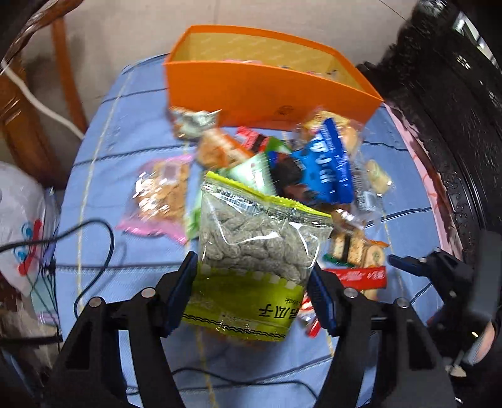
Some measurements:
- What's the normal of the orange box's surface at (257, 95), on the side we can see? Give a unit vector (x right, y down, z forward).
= x=0.10, y=0.92, z=-0.38
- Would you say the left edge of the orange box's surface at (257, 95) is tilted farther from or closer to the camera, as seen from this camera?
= Closer
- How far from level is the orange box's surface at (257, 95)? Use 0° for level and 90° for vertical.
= 89°
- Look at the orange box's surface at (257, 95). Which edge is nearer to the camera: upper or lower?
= Upper
